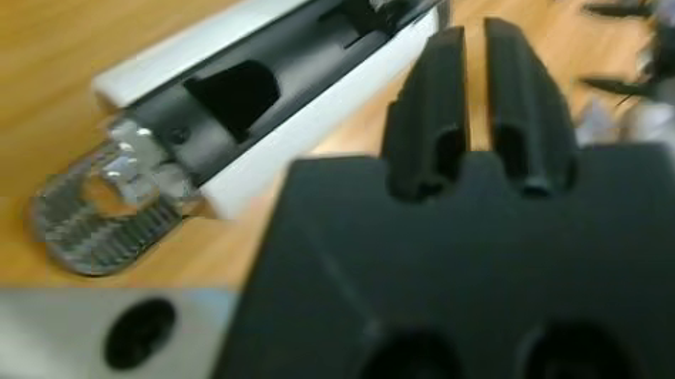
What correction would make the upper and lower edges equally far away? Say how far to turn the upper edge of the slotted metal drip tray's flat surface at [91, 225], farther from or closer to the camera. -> 0 deg
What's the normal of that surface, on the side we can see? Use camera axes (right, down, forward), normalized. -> (0.38, -0.04, -0.92)
